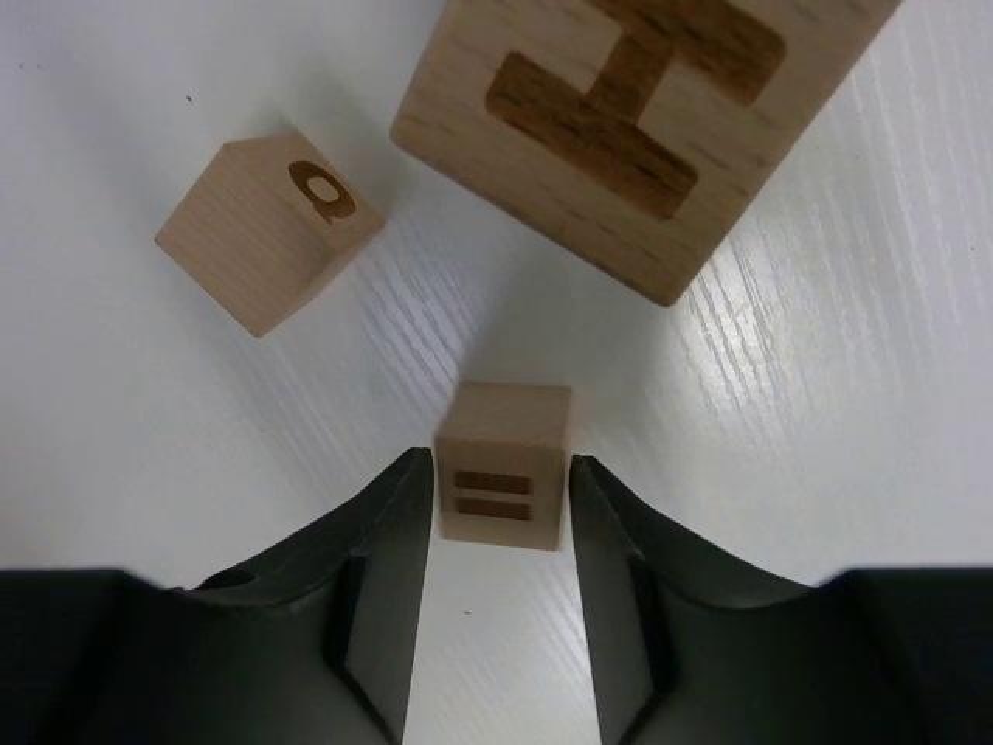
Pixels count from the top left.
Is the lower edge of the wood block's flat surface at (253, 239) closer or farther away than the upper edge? Farther away
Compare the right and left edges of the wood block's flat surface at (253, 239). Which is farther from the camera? Left
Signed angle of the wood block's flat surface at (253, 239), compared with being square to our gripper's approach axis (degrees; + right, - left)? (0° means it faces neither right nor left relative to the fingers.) -9
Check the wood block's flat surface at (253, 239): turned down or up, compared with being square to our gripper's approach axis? Up
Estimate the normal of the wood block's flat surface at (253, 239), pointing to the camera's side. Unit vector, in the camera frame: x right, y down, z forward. x=-0.16, y=0.40, z=-0.90
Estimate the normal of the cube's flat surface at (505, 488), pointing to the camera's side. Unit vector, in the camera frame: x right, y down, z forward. x=-0.18, y=0.43, z=-0.89
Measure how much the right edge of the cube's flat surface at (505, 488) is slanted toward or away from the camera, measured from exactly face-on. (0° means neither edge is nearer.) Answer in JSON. {"direction": "toward", "degrees": 12}
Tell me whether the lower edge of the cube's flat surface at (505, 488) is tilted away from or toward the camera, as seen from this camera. Away
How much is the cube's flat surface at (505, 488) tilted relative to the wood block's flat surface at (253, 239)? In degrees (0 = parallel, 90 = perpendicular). 2°
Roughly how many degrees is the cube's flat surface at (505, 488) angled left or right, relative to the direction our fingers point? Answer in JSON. {"direction": "left", "degrees": 11}
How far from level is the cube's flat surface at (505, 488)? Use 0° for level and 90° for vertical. 1°
